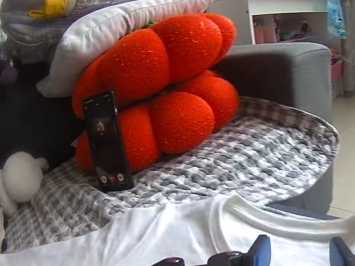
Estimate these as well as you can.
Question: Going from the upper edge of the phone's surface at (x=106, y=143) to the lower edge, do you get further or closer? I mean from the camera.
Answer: Further

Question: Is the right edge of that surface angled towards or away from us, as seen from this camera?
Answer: Towards

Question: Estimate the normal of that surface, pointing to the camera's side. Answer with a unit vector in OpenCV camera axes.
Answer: (-0.41, 0.17, -0.89)

